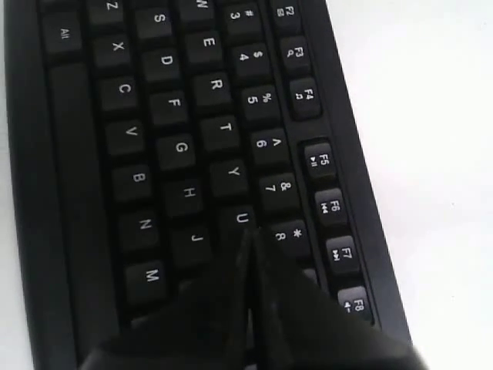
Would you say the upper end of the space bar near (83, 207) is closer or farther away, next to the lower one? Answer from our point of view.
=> Farther away.
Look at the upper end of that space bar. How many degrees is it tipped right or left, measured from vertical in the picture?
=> 6 degrees left.
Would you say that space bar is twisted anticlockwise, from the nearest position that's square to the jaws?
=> Yes.
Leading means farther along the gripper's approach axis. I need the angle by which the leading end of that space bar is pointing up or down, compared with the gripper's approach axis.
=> 60 degrees up.
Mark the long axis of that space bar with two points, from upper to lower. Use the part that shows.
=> (66, 64) and (99, 354)
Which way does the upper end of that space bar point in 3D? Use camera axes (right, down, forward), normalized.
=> (-0.18, -0.98, 0.12)
